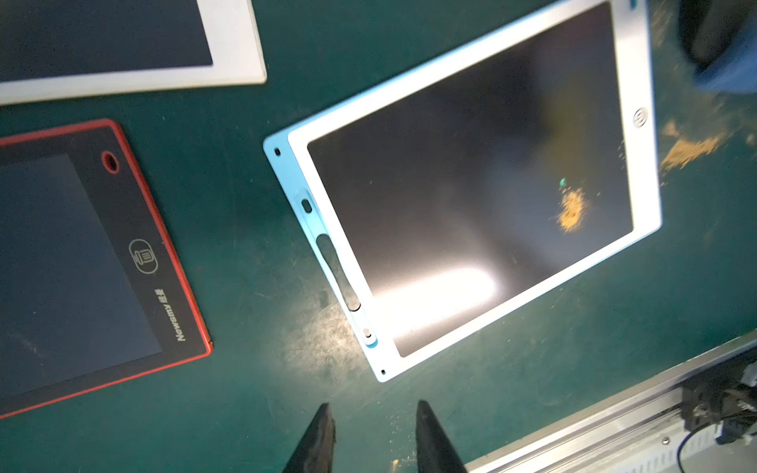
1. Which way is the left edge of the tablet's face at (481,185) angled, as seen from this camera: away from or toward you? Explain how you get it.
Normal (right, down, forward): (0.20, 0.20, -0.96)
Result: toward me
